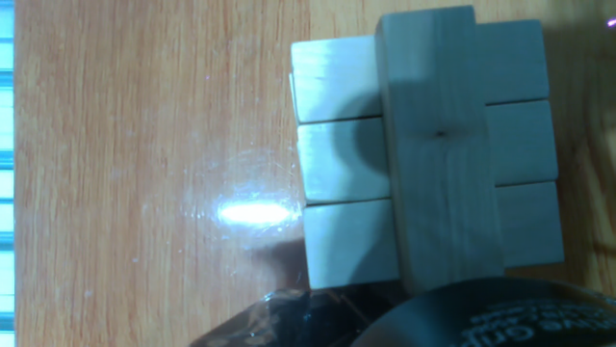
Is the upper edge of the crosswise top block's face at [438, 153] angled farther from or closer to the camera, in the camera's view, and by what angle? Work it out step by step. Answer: Normal (right, down, forward): x=-0.02, y=-0.01, z=-1.00
Result: farther from the camera by 3 deg
